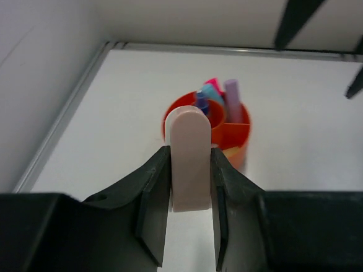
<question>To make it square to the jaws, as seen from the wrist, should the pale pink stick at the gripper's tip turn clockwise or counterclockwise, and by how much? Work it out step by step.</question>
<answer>Ends: upper column 188, row 105; lower column 192, row 211
Axis, lower to upper (right, down, forward): (-0.04, -0.97, -0.22)
Fingers: (0.05, -0.80, 0.60)
Result: turn it 2° clockwise</answer>
